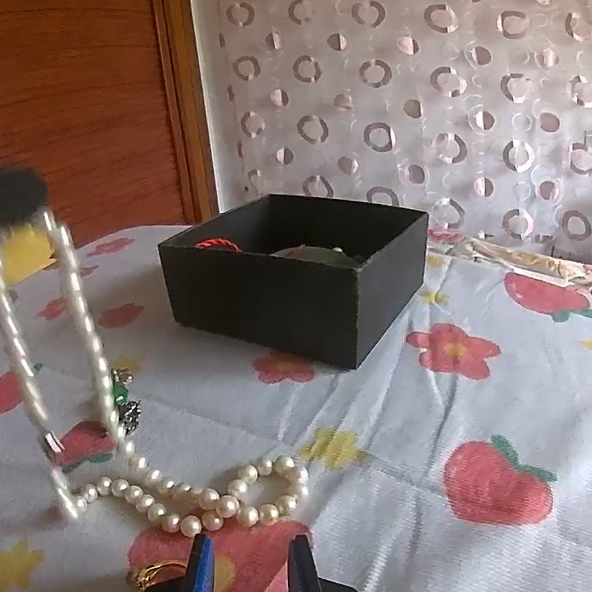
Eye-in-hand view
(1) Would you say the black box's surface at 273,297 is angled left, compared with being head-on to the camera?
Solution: yes
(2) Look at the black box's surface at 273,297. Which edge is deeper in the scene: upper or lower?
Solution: lower
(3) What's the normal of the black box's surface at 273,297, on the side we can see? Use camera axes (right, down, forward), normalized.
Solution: (-0.49, 0.41, -0.77)
